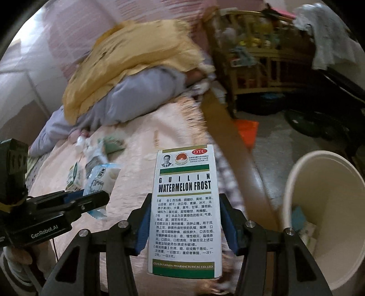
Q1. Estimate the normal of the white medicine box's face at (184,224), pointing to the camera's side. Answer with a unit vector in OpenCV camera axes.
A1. [-0.27, -0.54, -0.80]

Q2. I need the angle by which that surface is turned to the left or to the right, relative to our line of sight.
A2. 15° to the left

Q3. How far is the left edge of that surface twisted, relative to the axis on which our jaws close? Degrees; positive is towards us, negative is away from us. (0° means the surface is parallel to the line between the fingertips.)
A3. -15

